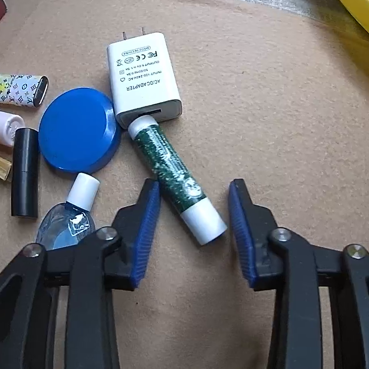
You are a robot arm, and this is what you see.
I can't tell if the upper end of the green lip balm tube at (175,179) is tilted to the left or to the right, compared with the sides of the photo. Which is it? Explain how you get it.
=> Ends: upper (136,118); lower (216,237)
Result: Left
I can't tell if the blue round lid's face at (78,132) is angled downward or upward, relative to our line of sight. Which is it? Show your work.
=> Normal (right, down, forward): [-0.03, -0.11, -0.99]
Result: Up
